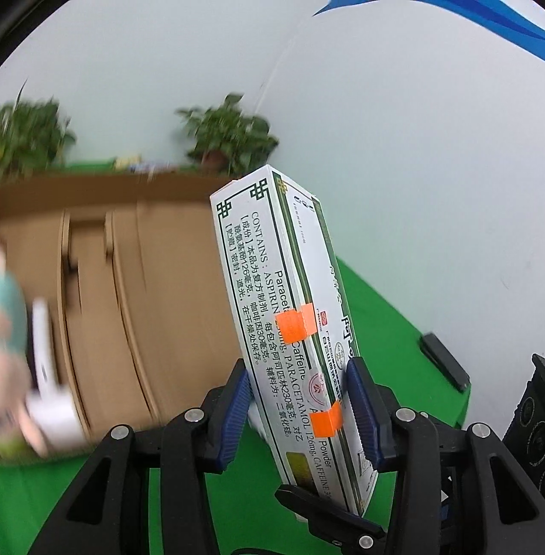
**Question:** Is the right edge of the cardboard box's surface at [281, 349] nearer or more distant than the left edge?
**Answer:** Nearer

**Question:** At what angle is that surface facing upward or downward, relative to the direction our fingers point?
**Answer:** Up by 13°

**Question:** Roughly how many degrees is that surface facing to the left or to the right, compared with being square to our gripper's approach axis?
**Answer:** Left by 27°

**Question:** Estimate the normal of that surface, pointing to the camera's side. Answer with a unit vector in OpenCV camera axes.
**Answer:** (-0.52, -0.01, -0.85)

